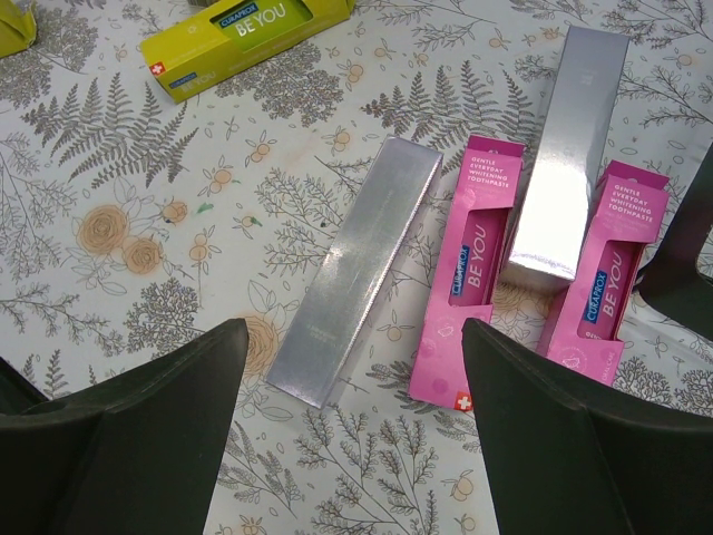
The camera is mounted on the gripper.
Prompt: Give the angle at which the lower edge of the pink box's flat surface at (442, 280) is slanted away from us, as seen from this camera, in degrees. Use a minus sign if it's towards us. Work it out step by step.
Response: Normal (right, down, forward): (-0.11, -0.27, -0.96)
Result: -14

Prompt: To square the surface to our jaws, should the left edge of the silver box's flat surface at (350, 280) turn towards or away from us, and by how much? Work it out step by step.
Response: Normal (right, down, forward): (-0.10, -0.26, -0.96)
Line between the fingertips: (1.00, 0.00, -0.01)
Result: Turn it 5° towards us.

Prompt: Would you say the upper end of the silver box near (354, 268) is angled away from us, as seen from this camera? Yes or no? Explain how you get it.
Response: Ends: upper (413, 140); lower (294, 396)
Axis, lower to upper (right, down, forward): (0.41, -0.89, 0.20)
Result: Yes.

